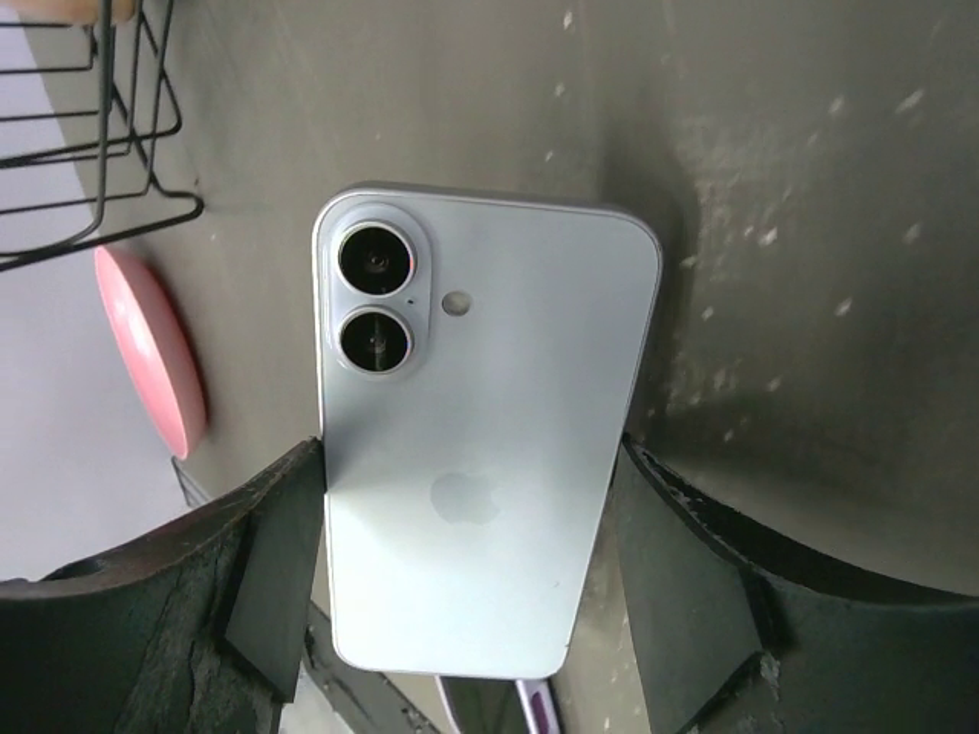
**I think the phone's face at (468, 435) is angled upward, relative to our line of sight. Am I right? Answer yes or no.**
No

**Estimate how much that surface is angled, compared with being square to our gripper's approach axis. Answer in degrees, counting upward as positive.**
21

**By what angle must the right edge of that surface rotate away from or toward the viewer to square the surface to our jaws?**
Turn it 1° away from the viewer

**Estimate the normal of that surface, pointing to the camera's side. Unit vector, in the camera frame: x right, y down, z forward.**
x=-0.02, y=0.48, z=-0.88

